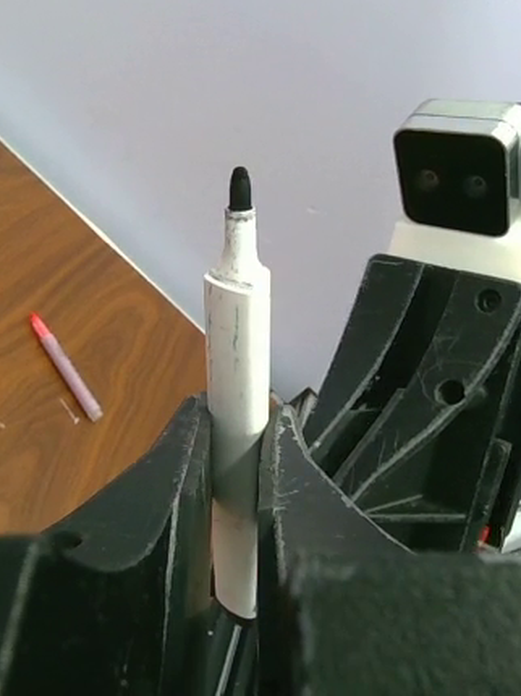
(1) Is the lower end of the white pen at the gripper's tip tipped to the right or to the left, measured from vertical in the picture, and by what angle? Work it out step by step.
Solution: Ends: lower (235, 617); upper (239, 167)
Result: 0 deg
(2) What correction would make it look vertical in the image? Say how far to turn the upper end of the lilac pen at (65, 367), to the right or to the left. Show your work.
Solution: Ends: upper (30, 314); lower (98, 418)
Result: turn it right by 33 deg
